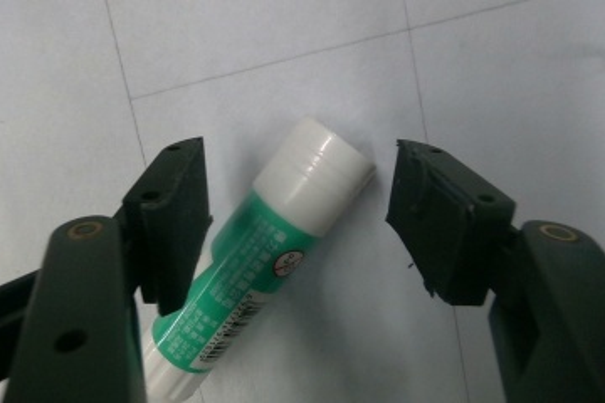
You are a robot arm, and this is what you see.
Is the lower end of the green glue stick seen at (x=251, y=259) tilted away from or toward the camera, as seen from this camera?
Away from the camera.
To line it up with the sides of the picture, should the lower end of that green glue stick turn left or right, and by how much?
Turn it 36° right.
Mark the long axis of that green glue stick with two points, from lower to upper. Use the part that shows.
(x=151, y=398) and (x=339, y=138)
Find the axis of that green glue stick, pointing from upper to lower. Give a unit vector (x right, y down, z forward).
x=-0.58, y=0.80, z=0.14
